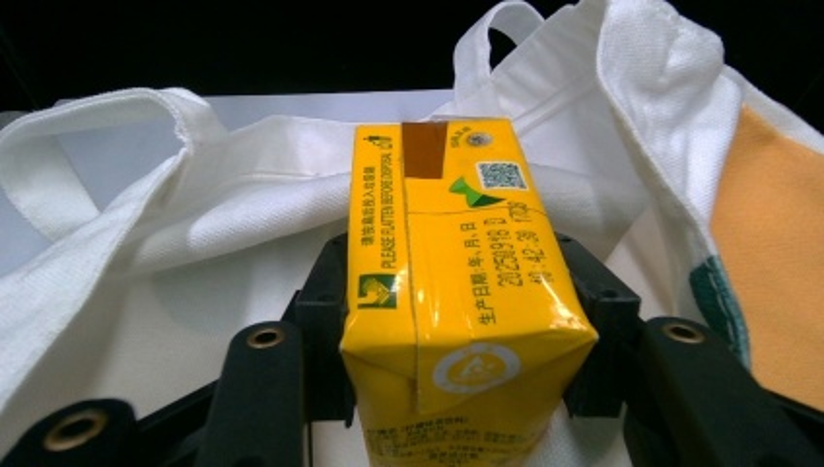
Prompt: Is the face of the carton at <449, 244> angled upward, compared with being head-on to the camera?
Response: Yes.

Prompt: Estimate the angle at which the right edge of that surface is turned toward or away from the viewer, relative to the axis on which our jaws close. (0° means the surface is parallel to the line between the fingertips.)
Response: 1° toward.

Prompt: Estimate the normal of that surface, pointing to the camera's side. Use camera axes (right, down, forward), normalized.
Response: [0.00, -0.56, -0.83]

